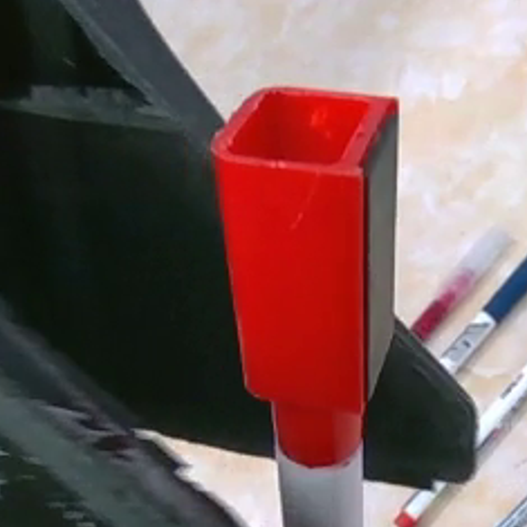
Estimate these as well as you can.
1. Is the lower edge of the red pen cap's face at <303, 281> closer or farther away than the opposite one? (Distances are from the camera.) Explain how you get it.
Normal (right, down, forward): [-0.16, 0.59, -0.80]
Result: Farther away
